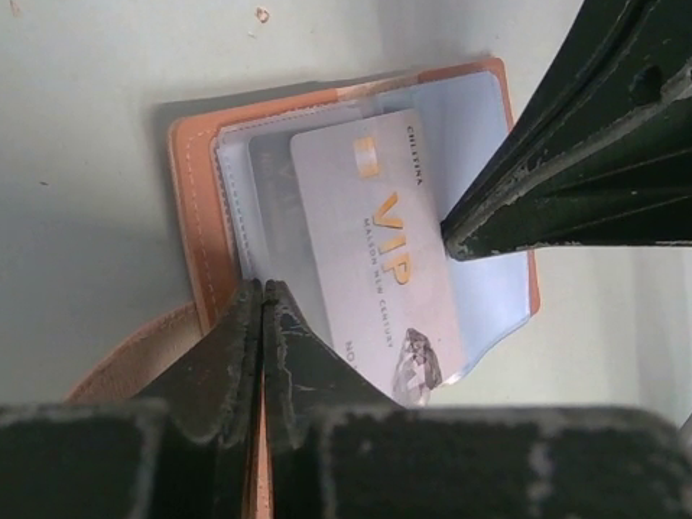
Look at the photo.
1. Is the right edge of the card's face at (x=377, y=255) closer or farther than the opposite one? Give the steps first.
Normal (right, down, forward): (0.70, 0.00, -0.71)
Result: farther
